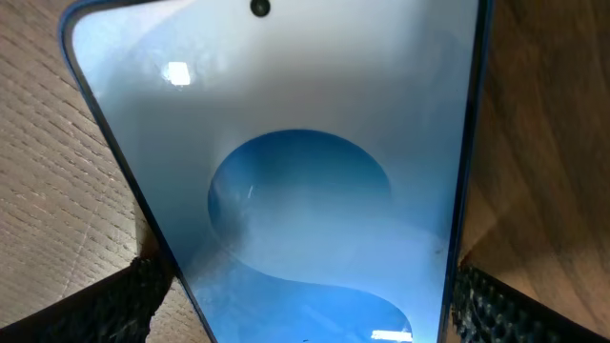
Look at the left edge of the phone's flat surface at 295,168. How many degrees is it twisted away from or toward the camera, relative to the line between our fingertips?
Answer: 0 degrees
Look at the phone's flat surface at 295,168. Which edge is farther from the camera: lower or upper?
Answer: lower
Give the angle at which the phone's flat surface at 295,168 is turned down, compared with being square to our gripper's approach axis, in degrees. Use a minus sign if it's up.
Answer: 4
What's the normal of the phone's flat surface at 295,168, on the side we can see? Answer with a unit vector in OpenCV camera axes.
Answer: [-0.02, 0.49, -0.87]
